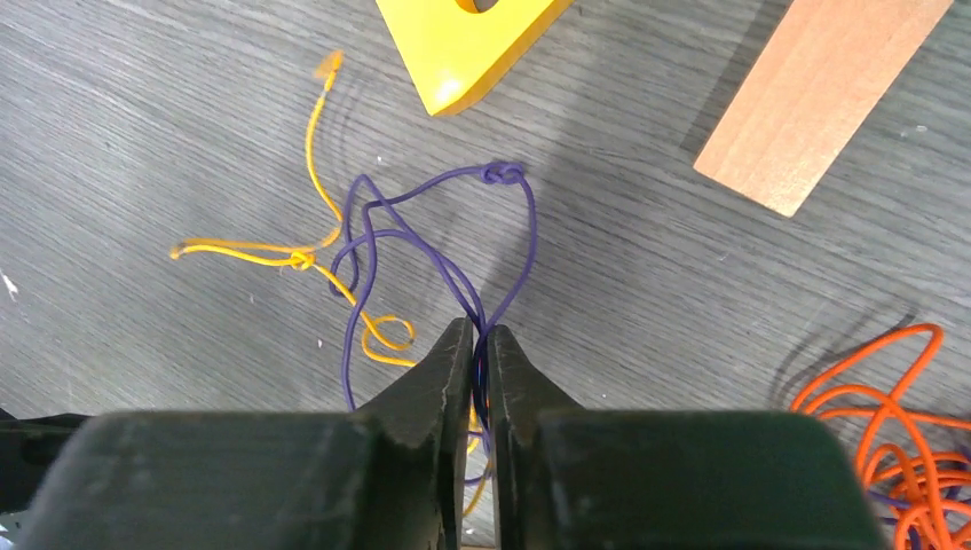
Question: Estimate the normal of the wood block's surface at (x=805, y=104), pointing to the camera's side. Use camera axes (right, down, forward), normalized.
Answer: [-0.35, 0.30, -0.89]

